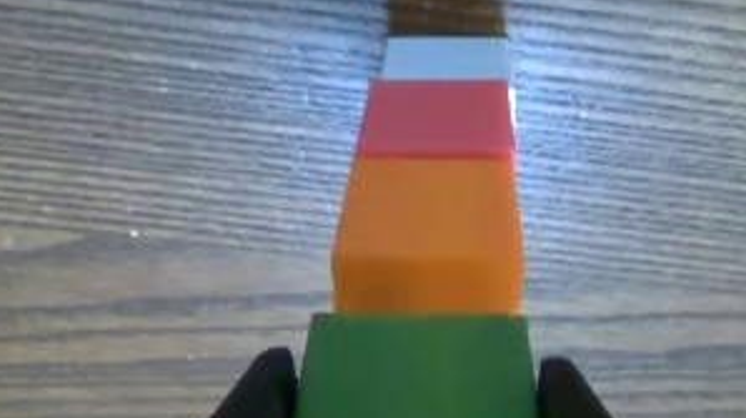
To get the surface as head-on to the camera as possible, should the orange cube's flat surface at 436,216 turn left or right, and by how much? turn it right by 2 deg
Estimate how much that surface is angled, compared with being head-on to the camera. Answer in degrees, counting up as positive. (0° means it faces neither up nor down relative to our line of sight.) 54
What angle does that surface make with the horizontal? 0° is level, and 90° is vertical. 87 deg
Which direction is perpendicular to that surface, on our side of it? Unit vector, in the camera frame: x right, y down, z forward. x=-0.07, y=-0.81, z=-0.58
